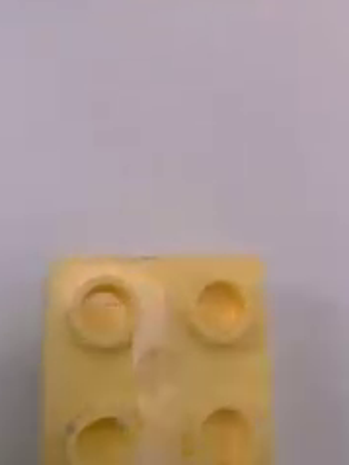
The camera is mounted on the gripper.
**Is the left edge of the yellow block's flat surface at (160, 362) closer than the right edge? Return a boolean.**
True

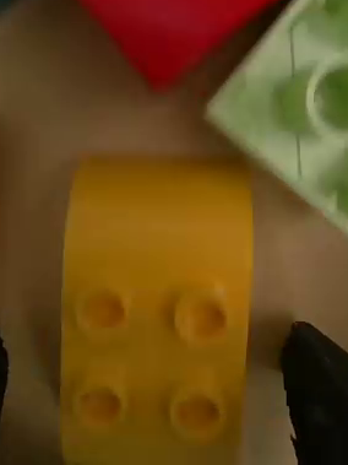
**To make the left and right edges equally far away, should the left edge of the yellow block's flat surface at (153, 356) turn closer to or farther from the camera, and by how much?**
Turn it 5 degrees closer to the camera

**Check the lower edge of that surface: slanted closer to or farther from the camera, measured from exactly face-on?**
Farther

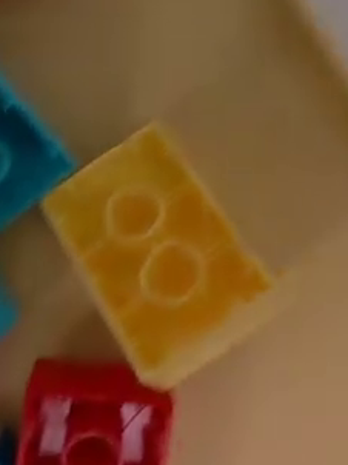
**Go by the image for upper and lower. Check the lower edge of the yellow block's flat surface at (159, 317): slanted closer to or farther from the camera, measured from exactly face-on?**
Closer

